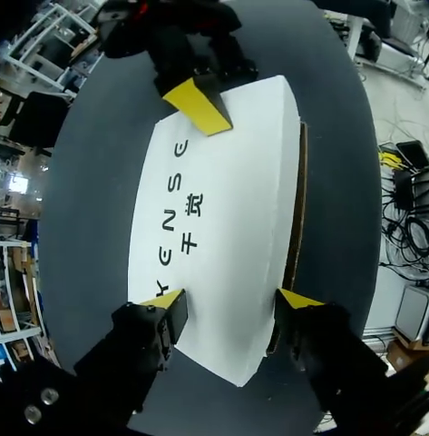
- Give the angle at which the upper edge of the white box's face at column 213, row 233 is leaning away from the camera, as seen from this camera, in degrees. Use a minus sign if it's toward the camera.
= 1
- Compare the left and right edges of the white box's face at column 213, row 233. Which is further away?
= the left edge
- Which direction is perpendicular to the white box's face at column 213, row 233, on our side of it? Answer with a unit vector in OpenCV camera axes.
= [-0.63, -0.07, -0.77]
